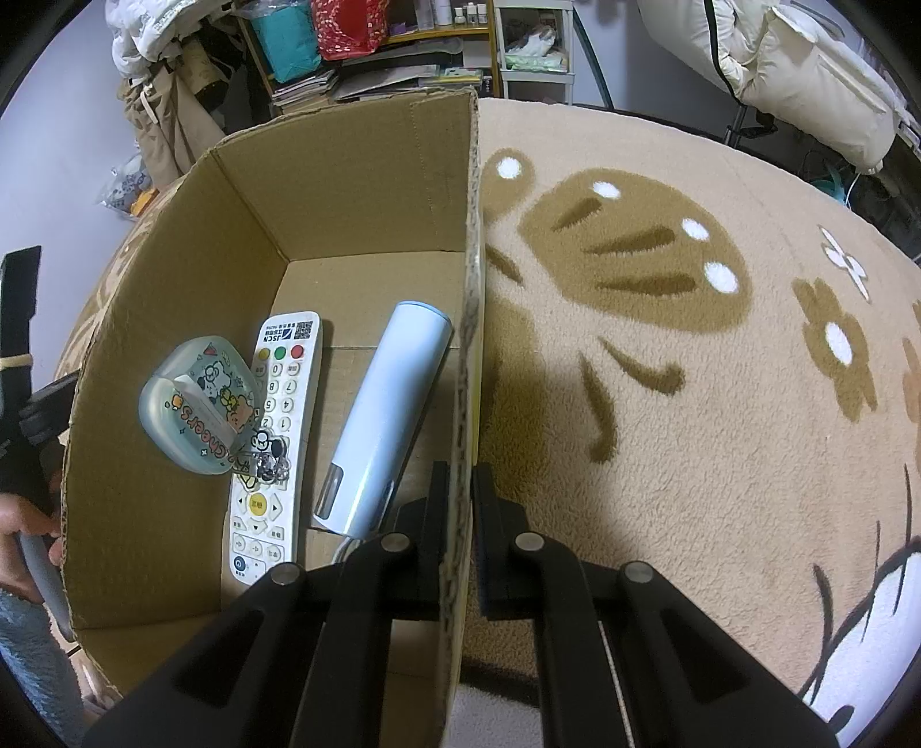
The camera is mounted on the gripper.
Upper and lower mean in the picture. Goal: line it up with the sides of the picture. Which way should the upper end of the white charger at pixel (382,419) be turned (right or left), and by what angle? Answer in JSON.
{"turn": "left", "degrees": 21}

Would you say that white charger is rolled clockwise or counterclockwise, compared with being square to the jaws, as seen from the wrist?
Clockwise.

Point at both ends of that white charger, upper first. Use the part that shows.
(428,304) and (341,535)

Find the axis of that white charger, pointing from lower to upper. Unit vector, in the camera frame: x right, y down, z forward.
x=0.33, y=-0.91, z=0.24

